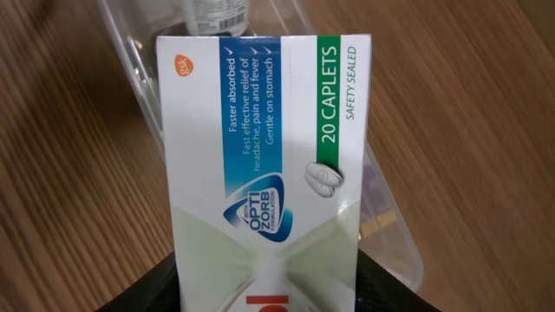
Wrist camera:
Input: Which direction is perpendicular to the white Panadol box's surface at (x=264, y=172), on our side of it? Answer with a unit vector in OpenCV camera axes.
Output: [0.00, 0.16, -0.99]
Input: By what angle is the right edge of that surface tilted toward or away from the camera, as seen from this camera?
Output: toward by 3°
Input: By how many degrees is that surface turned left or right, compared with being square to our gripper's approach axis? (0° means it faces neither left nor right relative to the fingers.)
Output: 0°
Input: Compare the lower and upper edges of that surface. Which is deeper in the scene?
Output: lower
